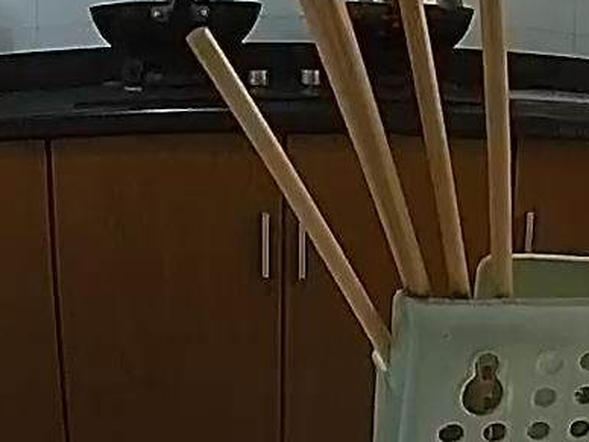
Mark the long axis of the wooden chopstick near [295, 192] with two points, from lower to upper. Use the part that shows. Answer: [393, 359] and [194, 29]
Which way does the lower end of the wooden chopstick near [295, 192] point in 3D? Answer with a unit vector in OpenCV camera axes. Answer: [0.44, 0.74, 0.51]
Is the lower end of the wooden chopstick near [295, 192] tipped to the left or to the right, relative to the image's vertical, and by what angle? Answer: 31° to the right
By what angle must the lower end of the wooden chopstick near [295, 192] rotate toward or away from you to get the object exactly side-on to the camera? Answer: Turn it 31° toward me
